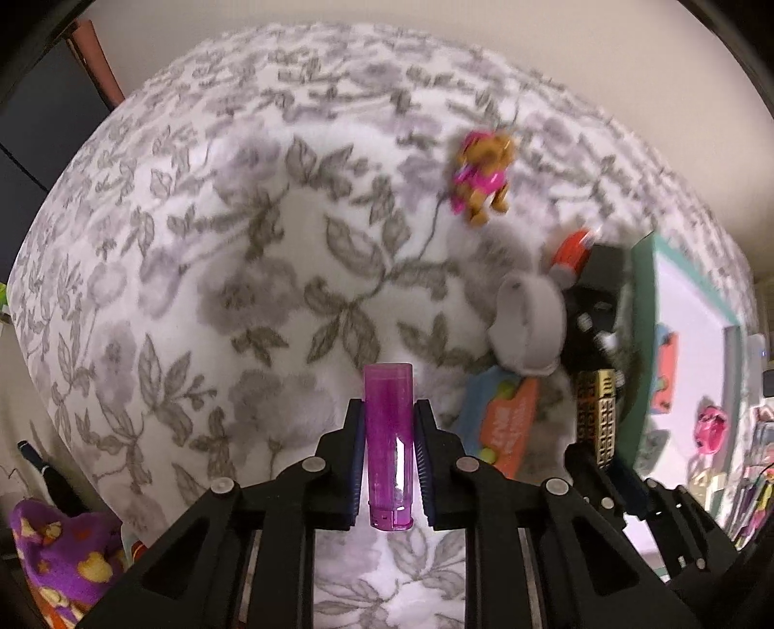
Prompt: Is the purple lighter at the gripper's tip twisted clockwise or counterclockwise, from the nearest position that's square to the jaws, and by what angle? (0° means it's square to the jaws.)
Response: 1° CCW.

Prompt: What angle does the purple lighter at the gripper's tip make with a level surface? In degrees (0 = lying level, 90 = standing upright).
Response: 15°.

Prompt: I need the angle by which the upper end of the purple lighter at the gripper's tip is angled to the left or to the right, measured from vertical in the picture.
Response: 1° left.

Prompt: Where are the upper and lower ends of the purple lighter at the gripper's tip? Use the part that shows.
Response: column 387, row 363 and column 389, row 531

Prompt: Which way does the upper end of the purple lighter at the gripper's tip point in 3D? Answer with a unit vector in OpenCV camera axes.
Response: [-0.01, -1.00, 0.01]

